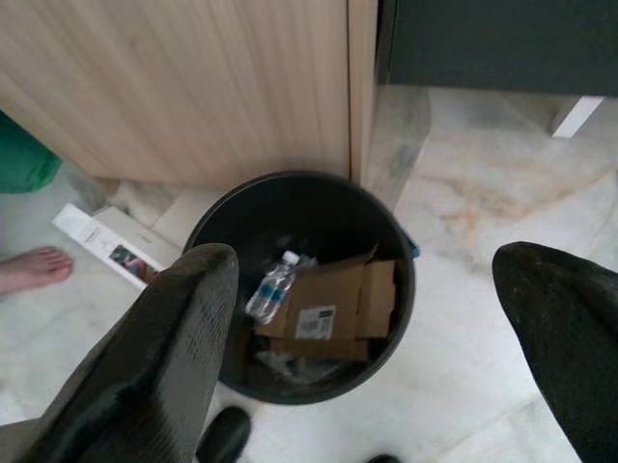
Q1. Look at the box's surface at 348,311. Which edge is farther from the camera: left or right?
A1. Left

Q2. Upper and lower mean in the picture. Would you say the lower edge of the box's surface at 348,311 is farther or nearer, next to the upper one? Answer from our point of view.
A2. Nearer

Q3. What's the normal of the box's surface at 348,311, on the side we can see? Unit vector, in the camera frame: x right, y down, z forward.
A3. (-0.84, -0.29, -0.46)

